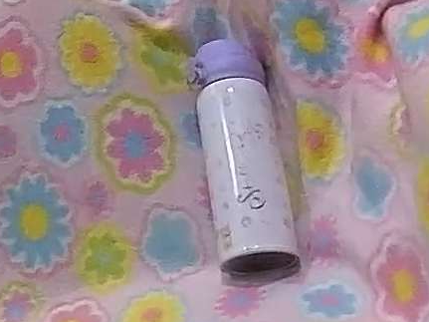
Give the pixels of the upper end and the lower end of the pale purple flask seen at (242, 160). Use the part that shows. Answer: (217, 40) and (263, 281)
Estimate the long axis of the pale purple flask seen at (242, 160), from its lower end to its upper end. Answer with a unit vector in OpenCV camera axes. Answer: x=-0.15, y=-0.89, z=0.43
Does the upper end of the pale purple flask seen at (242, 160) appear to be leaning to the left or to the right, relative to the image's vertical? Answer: left
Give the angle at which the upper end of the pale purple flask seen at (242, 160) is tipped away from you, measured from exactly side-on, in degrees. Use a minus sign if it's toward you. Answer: 26
